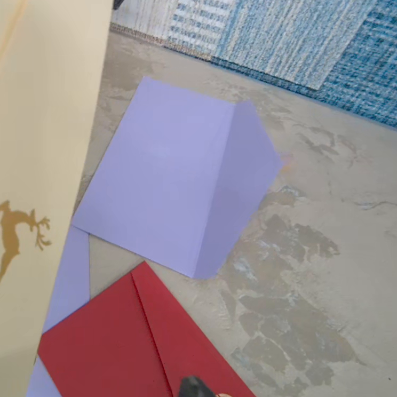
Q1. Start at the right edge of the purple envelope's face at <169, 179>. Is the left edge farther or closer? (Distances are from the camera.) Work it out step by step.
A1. Normal (right, down, forward): x=0.30, y=-0.59, z=-0.75
Result: closer

